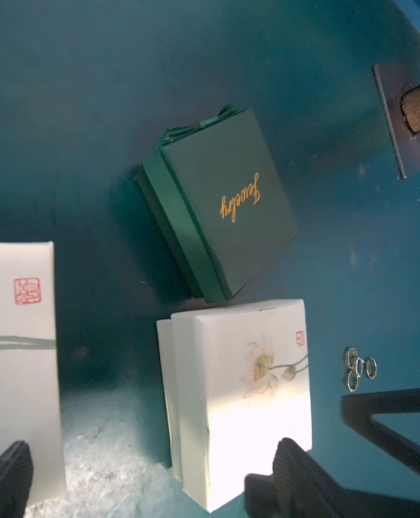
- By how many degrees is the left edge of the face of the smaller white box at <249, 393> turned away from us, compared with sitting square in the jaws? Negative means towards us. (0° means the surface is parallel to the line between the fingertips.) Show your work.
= Normal (right, down, forward): (0.64, -0.09, -0.76)
Line between the fingertips: (0.98, 0.00, 0.19)
Result: -29
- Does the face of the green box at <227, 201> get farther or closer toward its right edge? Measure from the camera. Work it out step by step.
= Normal (right, down, forward): (0.66, -0.12, -0.74)
Result: Farther
